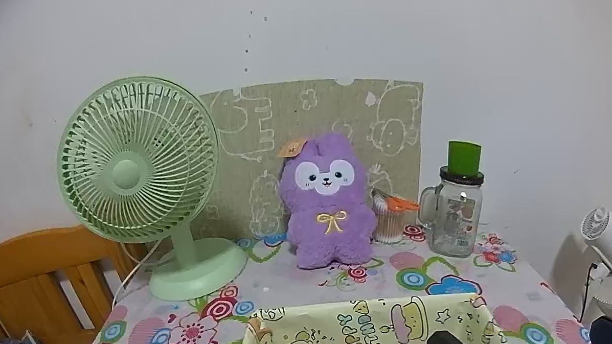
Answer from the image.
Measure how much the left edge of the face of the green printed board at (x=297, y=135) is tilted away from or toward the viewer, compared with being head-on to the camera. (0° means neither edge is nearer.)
0°

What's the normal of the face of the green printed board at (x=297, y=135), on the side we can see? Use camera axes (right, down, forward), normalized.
[0.03, 0.22, -0.97]

